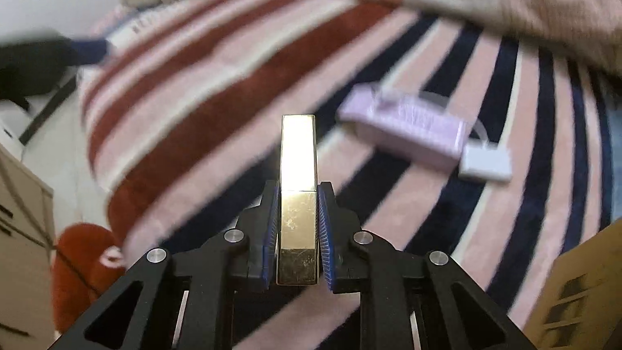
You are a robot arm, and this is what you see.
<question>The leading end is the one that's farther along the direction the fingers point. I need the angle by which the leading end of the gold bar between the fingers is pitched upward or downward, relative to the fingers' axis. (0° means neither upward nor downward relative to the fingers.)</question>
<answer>Up by 50 deg</answer>
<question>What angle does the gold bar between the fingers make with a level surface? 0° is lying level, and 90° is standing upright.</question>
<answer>14 deg</answer>
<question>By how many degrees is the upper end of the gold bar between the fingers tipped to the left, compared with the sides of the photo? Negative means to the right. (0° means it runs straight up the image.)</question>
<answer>0</answer>
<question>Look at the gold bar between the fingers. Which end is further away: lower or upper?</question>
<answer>Upper</answer>
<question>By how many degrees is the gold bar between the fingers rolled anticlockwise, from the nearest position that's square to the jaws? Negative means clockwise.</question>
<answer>-1</answer>
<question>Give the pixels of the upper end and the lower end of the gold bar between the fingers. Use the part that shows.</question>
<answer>[299, 114] and [298, 285]</answer>
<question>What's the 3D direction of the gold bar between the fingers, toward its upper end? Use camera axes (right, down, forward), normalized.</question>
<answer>(-0.01, -0.97, 0.23)</answer>
